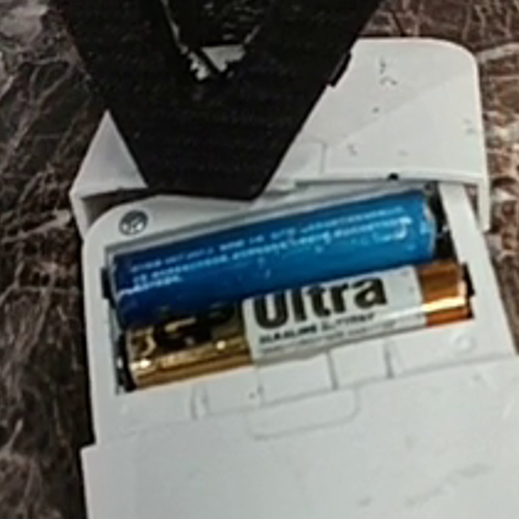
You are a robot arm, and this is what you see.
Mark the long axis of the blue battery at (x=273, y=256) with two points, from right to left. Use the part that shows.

(x=436, y=220) and (x=111, y=298)

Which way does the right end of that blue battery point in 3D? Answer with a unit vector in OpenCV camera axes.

(0.97, -0.23, -0.10)

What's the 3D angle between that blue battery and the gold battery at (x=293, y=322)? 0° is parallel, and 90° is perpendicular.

1 deg

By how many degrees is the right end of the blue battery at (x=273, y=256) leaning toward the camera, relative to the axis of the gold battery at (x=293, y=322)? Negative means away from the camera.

0

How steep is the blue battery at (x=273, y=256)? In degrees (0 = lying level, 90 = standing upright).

1 deg

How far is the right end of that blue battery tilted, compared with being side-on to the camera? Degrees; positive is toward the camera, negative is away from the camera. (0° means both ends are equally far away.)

5

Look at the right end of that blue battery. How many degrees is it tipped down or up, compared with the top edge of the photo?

13 deg up

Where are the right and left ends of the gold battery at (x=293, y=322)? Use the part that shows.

(x=468, y=286) and (x=119, y=362)

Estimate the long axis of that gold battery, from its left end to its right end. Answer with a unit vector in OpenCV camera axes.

(0.97, -0.21, -0.10)

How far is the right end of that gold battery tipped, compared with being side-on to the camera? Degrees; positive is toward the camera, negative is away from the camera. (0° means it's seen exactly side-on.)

5

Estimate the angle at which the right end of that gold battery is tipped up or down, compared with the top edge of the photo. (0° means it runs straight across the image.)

12 deg up

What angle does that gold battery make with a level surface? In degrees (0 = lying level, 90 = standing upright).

0 deg

